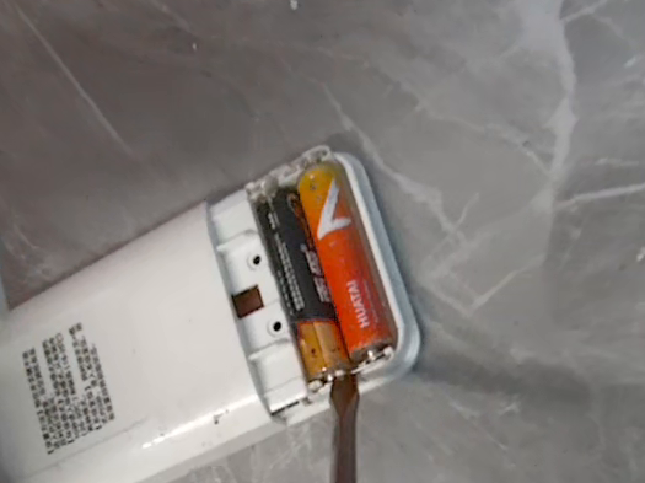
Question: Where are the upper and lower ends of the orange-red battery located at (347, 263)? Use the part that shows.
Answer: (316, 164) and (376, 357)

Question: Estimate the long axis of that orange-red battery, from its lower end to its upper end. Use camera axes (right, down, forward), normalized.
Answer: x=-0.28, y=-0.85, z=0.44

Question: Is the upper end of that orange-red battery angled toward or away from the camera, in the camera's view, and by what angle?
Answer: Away by 25°

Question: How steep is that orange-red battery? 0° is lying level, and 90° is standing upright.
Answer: 0°

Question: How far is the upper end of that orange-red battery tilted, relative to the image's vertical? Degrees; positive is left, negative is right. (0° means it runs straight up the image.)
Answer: 17

